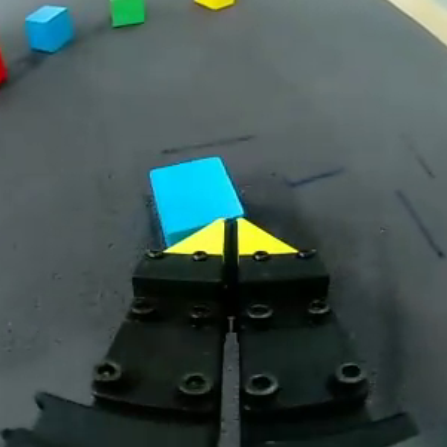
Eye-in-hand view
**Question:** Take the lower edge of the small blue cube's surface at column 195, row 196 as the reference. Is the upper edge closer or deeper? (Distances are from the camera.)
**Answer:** deeper

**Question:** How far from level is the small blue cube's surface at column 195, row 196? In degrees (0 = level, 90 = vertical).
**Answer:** 2°

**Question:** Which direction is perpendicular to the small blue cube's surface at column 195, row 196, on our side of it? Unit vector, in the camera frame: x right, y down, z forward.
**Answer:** (0.02, -0.44, -0.90)

